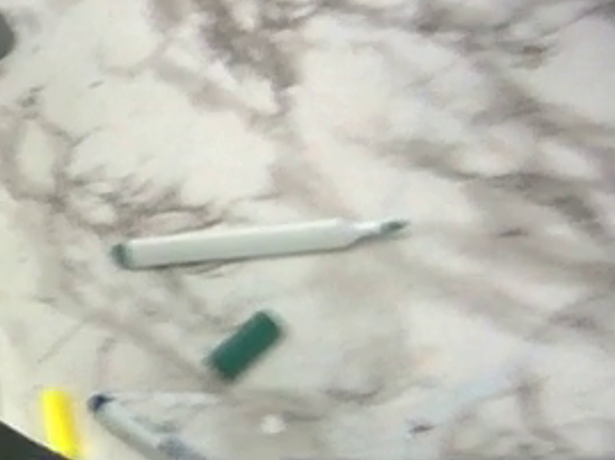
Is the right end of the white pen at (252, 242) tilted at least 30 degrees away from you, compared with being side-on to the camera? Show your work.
Ends: right (408, 228); left (113, 255)
Axis, left to right (right, down, forward): [0.97, -0.12, -0.20]
Result: No.
